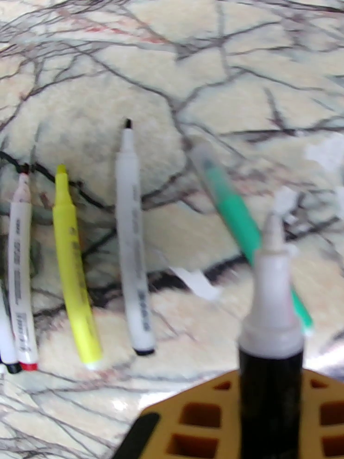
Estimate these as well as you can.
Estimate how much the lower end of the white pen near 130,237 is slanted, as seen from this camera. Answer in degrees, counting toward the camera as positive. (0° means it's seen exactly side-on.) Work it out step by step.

Ends: lower 144,355; upper 130,119
Axis, upper to lower (right, down, forward): (0.07, 0.99, -0.14)
Result: 8

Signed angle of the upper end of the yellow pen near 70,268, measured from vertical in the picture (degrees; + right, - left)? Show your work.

Ends: upper 61,164; lower 95,369
Result: -9

